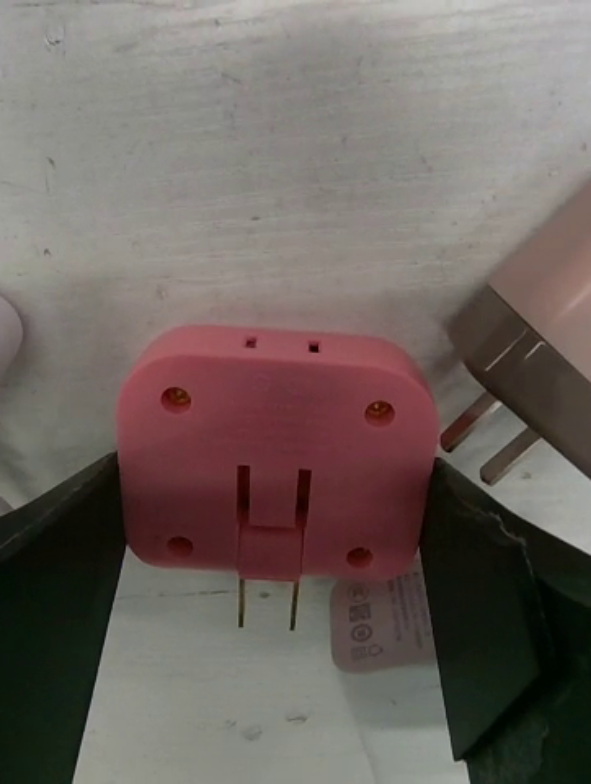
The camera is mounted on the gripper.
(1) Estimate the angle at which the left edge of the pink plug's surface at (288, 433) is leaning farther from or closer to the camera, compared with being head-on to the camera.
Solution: 2 degrees farther.
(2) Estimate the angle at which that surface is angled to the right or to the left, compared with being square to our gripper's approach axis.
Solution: 1 degree left.
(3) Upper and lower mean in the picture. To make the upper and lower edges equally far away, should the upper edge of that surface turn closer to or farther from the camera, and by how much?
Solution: Turn it 29 degrees farther from the camera.
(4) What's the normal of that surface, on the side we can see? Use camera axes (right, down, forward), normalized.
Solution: [-0.03, 0.43, -0.90]
